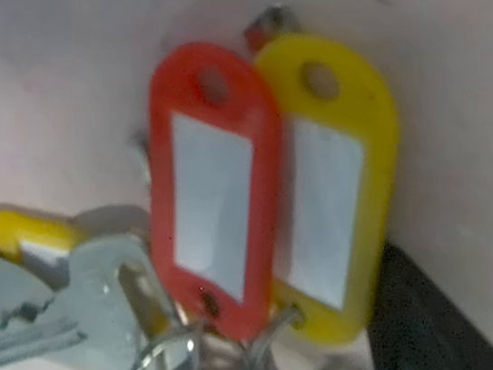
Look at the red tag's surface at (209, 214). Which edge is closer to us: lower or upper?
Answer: upper
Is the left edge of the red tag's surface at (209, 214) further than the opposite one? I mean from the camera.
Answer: yes
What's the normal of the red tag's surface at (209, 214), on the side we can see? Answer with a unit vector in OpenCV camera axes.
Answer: x=-0.40, y=0.55, z=-0.73
